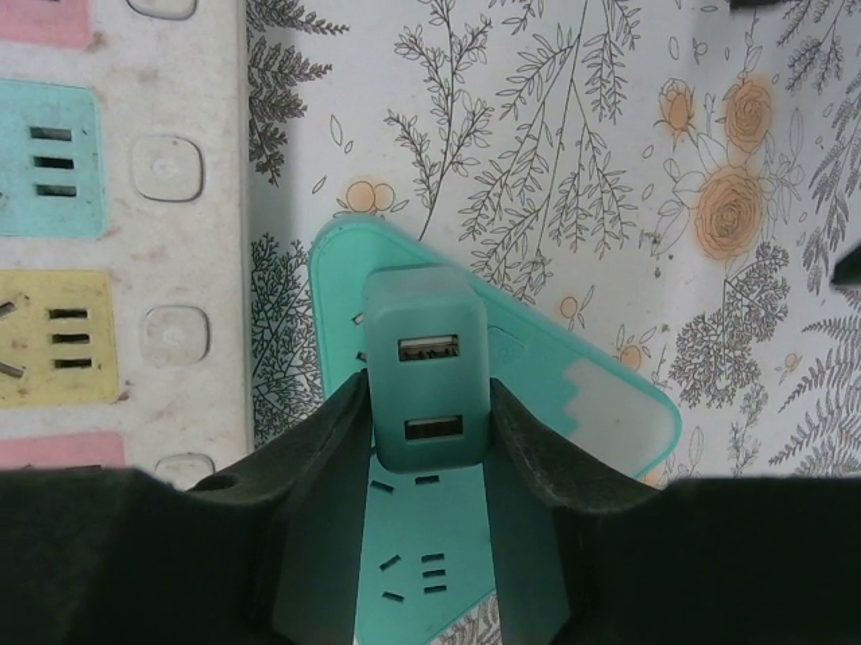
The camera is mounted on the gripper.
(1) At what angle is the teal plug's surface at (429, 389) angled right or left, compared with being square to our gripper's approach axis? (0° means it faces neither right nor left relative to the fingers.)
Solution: Right by 4°.
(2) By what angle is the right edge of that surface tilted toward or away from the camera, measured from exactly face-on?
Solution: Away from the camera by 3°.
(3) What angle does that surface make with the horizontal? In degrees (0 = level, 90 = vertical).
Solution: 17°.
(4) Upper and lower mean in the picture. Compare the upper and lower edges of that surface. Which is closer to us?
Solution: The upper edge.
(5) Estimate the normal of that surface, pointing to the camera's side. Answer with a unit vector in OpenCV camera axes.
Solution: [0.06, 0.25, -0.97]
